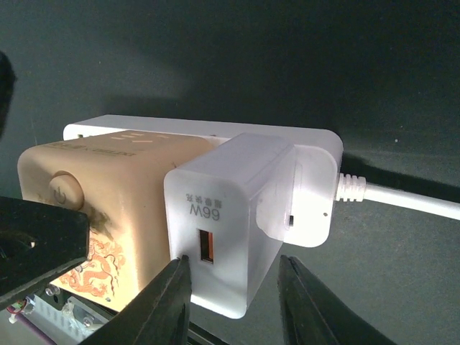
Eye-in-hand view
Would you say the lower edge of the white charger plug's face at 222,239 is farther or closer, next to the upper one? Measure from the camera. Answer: farther
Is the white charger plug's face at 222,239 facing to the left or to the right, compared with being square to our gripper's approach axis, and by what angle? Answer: left by 24 deg
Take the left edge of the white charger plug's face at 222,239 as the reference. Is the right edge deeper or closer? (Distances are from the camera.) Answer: closer
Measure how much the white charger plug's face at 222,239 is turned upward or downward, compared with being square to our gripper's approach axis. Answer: up by 7 deg
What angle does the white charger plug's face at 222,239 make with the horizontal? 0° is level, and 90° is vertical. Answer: 3 deg
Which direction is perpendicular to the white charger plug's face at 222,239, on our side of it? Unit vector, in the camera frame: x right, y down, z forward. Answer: [-0.41, 0.30, -0.86]
